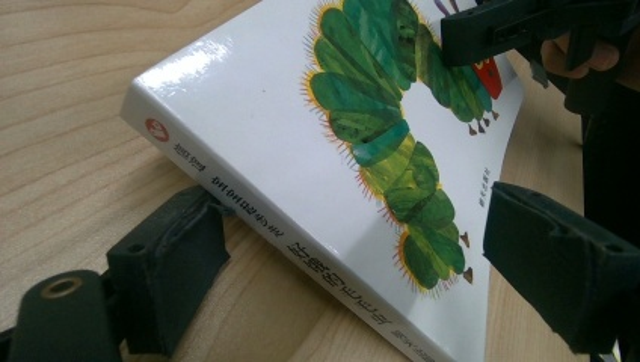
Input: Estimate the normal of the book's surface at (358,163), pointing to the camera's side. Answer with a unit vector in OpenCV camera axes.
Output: (0.57, -0.31, -0.76)
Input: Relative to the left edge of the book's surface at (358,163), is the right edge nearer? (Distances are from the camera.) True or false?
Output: false
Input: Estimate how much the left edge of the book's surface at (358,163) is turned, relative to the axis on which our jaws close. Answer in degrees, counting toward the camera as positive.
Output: 35
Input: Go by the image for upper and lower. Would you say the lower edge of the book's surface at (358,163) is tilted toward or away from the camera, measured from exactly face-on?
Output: toward
